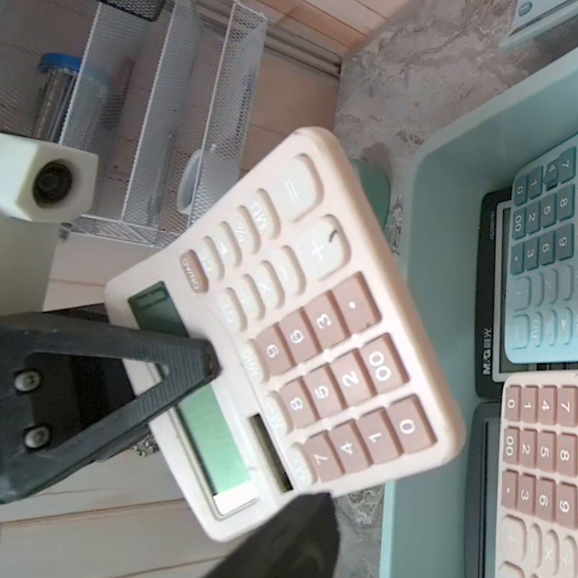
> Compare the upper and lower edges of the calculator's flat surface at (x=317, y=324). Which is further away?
the lower edge
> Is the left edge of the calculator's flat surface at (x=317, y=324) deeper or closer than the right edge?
deeper
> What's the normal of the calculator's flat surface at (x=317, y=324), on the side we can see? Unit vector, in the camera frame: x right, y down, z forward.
x=-0.74, y=0.22, z=-0.63
